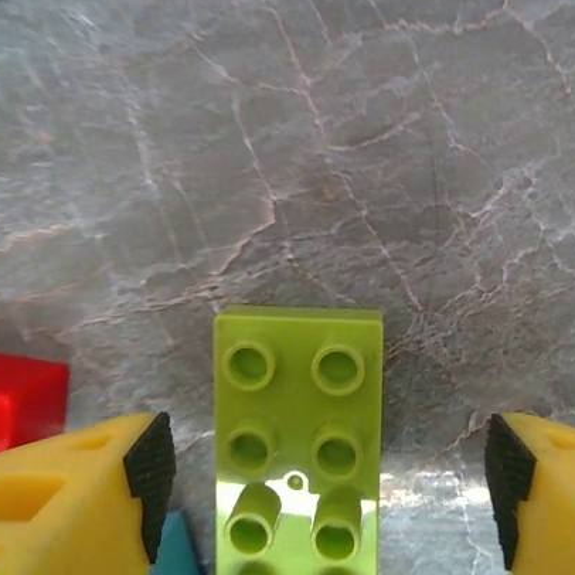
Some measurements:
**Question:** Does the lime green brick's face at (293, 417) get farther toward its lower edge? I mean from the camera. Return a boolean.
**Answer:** true

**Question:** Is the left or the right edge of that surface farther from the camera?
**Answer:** left

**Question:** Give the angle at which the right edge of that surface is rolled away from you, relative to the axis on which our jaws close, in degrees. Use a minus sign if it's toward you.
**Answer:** -4

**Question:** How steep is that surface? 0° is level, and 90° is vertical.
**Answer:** 1°

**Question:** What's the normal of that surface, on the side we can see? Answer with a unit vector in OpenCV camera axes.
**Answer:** x=-0.15, y=0.17, z=-0.97

